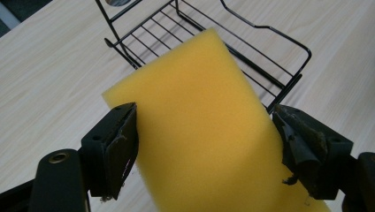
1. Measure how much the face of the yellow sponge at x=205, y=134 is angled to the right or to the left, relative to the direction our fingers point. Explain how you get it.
Normal (right, down, forward): [-0.06, -0.25, -0.97]
Fingers: [0.00, -0.30, 0.95]
Result: 4° left
